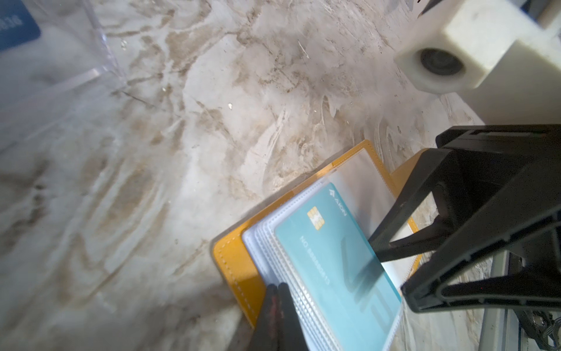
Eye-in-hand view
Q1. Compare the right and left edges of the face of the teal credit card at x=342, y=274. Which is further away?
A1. the right edge

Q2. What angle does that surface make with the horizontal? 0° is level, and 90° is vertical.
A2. 1°

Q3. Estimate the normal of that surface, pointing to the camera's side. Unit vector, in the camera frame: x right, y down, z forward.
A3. (0.50, -0.36, -0.79)

